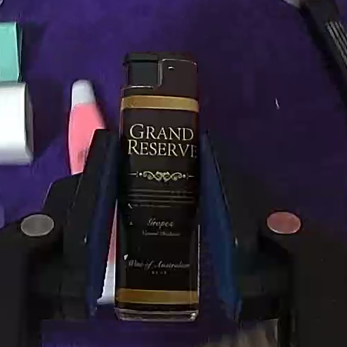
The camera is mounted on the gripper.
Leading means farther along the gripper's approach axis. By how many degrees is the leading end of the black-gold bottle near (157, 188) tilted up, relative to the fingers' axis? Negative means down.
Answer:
50
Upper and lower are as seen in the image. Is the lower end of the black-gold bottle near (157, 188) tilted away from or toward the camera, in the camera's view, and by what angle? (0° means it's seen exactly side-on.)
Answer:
Toward by 5 deg.
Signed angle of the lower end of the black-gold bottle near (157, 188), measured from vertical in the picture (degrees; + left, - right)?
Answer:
0
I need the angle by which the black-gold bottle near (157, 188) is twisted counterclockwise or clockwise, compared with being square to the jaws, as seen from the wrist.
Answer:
0 deg.
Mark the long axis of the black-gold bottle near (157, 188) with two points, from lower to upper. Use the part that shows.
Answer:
(157, 320) and (158, 53)
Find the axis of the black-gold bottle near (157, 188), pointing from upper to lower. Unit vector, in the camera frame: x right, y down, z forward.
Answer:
[0.01, 0.99, -0.12]
